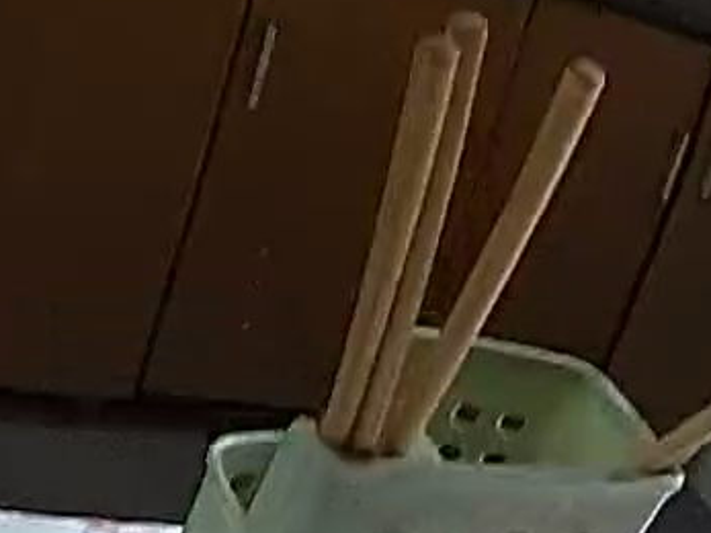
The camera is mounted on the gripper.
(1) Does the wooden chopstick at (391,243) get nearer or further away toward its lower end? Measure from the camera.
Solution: Further away
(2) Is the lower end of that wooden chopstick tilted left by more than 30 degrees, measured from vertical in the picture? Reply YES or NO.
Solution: NO
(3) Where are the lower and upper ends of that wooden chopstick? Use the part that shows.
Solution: (329,448) and (440,35)
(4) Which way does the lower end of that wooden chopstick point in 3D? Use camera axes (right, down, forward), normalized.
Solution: x=-0.17, y=0.65, z=0.74
